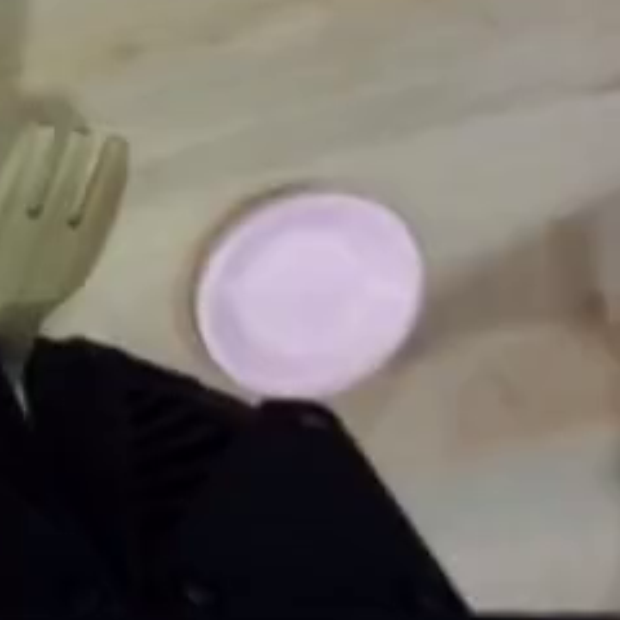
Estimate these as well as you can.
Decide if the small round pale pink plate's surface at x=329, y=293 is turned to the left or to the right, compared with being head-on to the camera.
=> to the right
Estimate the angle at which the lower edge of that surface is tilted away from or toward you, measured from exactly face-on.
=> away from me by 19°
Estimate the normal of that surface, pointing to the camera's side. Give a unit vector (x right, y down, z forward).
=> (0.46, 0.30, -0.84)
